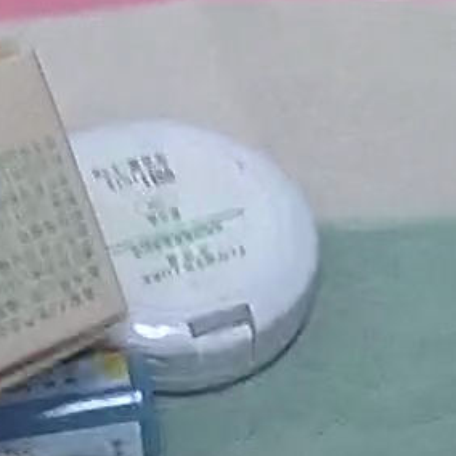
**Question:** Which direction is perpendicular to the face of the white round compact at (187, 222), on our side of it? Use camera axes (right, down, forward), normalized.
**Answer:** x=0.11, y=-0.67, z=-0.73

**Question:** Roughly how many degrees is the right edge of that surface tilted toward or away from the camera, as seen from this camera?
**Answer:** Away from the camera by 6 deg

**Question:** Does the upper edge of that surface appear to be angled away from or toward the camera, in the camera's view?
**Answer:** Away from the camera

